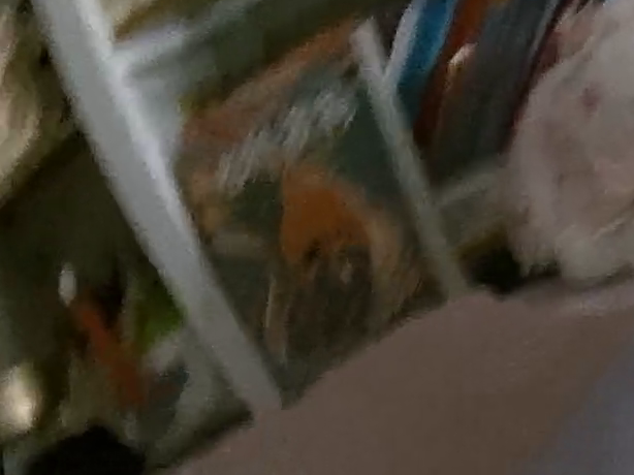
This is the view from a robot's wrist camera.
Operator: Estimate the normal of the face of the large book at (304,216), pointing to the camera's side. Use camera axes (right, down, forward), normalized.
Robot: [-0.50, 0.22, -0.84]
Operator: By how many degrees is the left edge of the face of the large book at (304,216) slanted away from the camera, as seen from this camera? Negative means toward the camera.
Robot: 31
